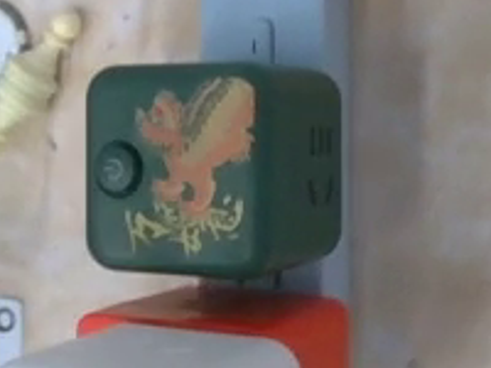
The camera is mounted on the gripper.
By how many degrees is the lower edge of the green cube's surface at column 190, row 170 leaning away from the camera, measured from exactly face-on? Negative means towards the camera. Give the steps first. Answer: Normal (right, down, forward): (-0.43, 0.05, -0.90)
Result: 2
